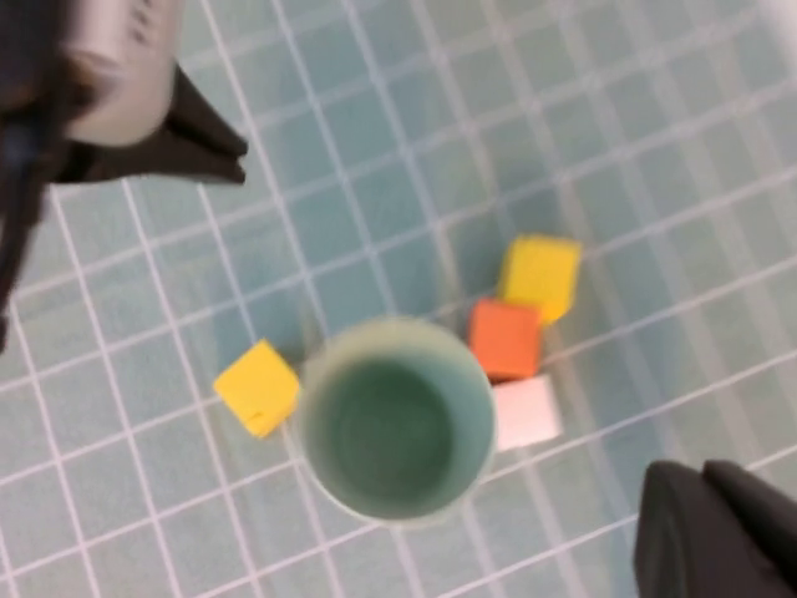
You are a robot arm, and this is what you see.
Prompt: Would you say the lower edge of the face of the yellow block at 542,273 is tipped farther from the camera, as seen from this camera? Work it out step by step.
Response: Normal (right, down, forward): x=0.02, y=-0.14, z=-0.99
Result: no

